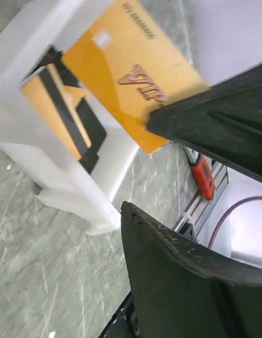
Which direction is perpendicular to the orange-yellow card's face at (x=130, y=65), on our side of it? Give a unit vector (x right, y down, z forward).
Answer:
(-0.04, 0.40, -0.91)
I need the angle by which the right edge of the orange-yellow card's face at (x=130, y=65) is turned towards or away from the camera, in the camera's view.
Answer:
2 deg towards
